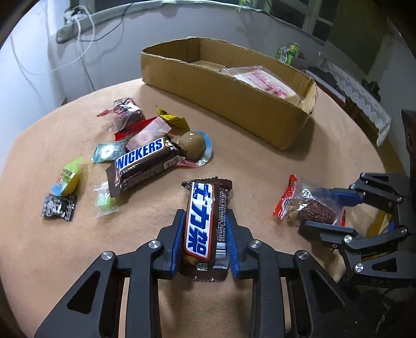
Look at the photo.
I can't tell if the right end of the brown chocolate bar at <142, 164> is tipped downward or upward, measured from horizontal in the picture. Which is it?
Upward
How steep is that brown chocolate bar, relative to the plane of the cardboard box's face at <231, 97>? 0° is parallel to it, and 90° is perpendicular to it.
68°
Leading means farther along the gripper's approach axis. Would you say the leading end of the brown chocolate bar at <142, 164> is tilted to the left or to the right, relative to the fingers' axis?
To the right
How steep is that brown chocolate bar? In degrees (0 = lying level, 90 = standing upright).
1°
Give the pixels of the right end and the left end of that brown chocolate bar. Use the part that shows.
<181, 145> and <105, 184>
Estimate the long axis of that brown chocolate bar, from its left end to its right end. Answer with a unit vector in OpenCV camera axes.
x=0.81, y=-0.45, z=0.37
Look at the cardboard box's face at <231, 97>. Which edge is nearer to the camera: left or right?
The right edge
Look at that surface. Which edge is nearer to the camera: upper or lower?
The upper edge
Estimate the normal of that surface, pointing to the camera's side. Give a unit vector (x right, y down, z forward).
x=-0.56, y=0.74, z=-0.37
